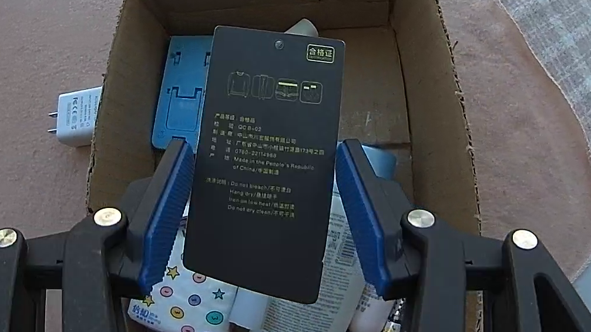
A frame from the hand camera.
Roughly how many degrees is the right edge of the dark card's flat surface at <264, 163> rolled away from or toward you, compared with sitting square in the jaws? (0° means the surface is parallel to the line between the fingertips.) 4° toward
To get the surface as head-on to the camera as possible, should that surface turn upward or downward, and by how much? turn it 1° up
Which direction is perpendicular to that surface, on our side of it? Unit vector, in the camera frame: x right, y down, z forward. (0.03, 0.02, -1.00)
